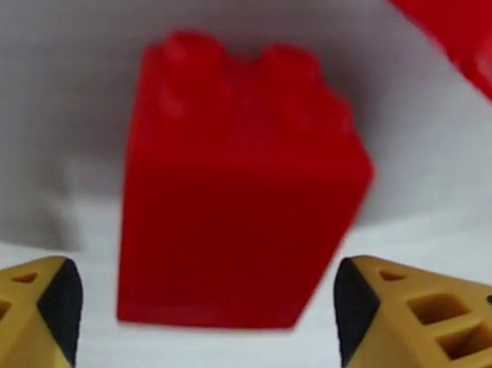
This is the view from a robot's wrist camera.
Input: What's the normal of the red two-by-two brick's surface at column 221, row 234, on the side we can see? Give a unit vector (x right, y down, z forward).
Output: [0.13, 0.63, -0.77]
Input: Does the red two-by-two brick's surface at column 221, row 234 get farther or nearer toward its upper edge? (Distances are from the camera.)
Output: nearer
